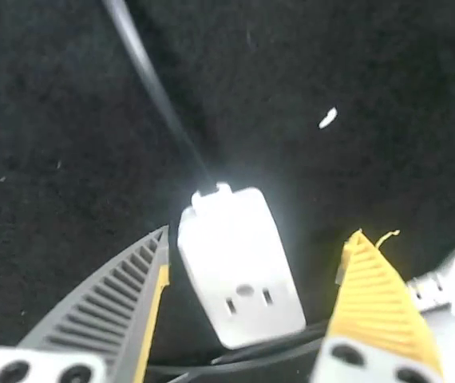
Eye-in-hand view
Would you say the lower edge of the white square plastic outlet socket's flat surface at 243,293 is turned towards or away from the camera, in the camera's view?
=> Away from the camera.
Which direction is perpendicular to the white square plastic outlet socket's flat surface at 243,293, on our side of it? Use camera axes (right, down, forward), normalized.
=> (-0.02, 0.44, -0.90)
